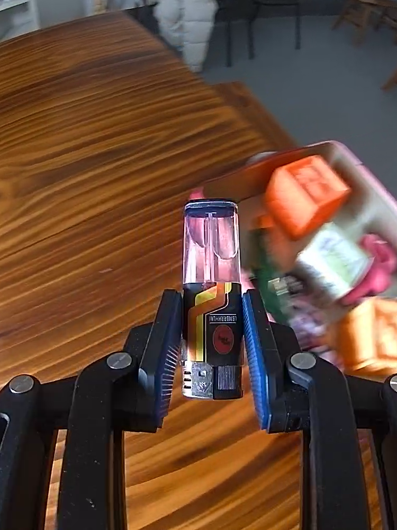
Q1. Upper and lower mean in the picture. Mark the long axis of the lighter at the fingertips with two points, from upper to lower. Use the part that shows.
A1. (211, 199) and (214, 399)

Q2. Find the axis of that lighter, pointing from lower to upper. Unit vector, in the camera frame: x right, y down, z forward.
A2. x=0.00, y=-0.94, z=0.35

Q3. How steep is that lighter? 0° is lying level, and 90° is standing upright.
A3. 6°.

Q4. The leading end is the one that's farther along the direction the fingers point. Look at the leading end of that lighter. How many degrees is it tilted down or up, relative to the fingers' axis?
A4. Up by 45°.

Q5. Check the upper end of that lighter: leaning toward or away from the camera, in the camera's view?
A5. Away from the camera.

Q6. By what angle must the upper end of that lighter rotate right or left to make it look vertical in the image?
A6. Turn it right by 1°.

